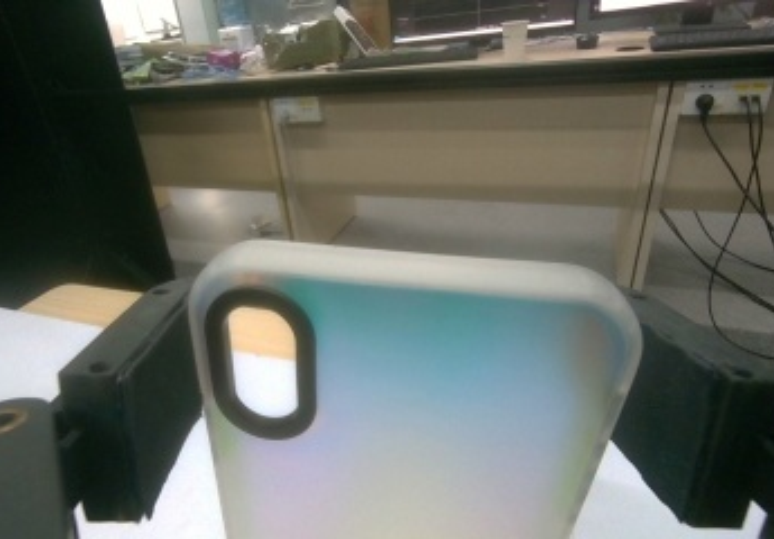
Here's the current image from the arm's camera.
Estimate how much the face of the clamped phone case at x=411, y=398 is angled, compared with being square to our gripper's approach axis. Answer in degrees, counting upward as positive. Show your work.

Normal (right, down, forward): [-0.03, 0.41, -0.91]
Fingers: [-0.08, -0.31, 0.95]
Result: -7

